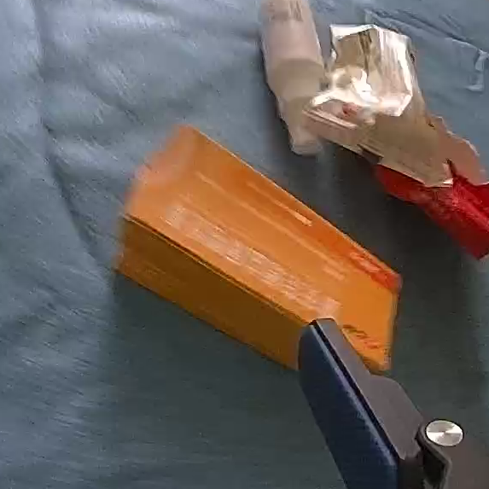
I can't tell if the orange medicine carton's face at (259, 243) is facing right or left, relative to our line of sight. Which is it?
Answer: right
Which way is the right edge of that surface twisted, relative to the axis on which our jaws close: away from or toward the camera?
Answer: away
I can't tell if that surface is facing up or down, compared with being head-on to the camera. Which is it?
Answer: up
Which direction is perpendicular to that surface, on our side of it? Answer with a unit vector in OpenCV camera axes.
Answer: [0.48, -0.45, -0.75]
